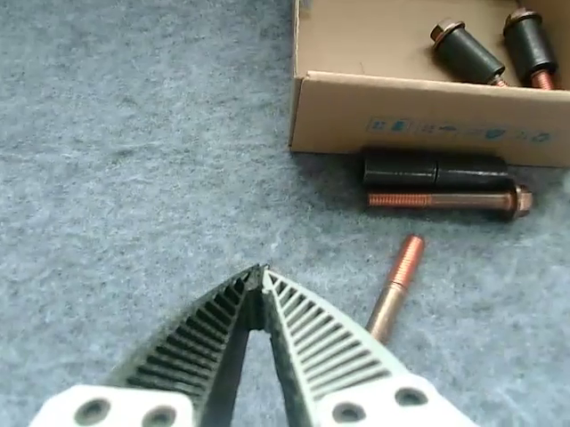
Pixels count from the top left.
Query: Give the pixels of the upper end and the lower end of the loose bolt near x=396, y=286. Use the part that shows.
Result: x=418, y=236 and x=373, y=338
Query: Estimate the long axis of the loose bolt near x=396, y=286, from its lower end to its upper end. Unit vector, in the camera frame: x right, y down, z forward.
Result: [0.49, -0.75, 0.45]
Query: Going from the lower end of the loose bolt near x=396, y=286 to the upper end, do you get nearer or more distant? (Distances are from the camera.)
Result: More distant.
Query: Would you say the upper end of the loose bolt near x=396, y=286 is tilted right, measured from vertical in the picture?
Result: Yes.
